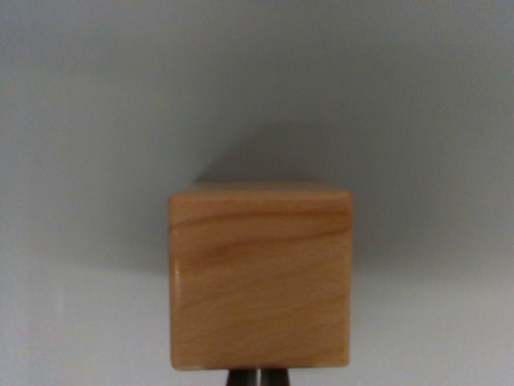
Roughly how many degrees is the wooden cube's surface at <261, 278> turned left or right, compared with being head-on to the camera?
1° right
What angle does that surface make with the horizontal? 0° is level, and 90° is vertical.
1°
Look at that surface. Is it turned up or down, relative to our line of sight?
down
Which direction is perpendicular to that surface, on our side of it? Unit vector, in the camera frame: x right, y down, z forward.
x=0.00, y=0.09, z=-1.00
